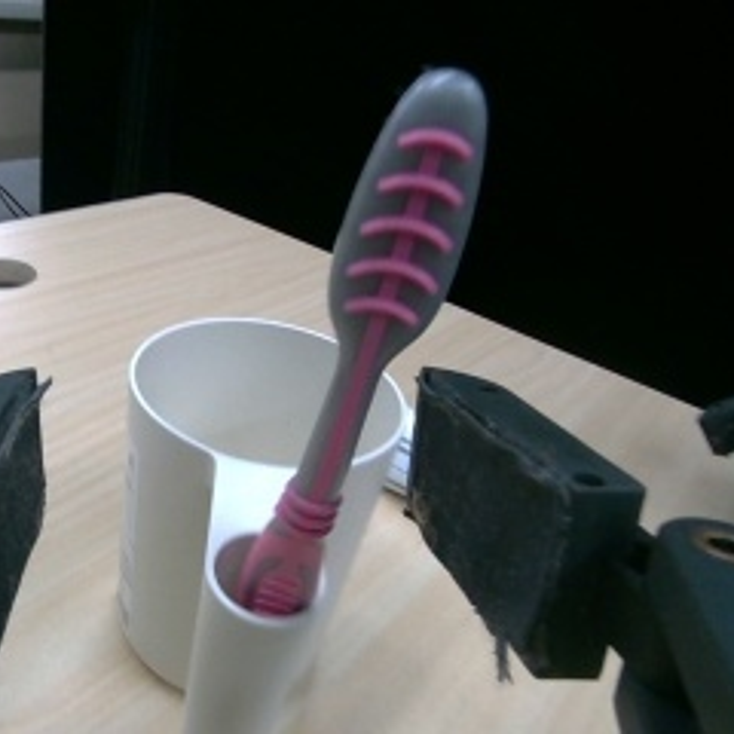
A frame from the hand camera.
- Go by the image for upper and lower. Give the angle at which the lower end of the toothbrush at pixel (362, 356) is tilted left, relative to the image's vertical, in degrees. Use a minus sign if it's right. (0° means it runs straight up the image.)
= 21
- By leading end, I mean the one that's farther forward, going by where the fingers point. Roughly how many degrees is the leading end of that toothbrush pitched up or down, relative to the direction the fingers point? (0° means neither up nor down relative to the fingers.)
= Down by 75 deg.
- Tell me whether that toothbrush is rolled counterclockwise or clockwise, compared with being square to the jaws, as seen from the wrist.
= Clockwise.
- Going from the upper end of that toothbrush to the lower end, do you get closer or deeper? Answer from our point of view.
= Deeper.
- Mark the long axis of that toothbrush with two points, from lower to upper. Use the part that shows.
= (264, 616) and (468, 72)
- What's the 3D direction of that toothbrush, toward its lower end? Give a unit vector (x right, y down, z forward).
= [-0.31, 0.83, 0.46]
